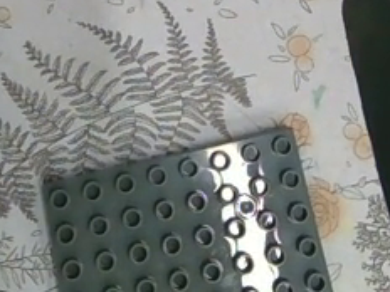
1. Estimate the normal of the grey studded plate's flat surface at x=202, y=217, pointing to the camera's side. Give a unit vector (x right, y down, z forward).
[0.14, 0.06, -0.99]
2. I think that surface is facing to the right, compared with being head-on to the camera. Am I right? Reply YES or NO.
YES
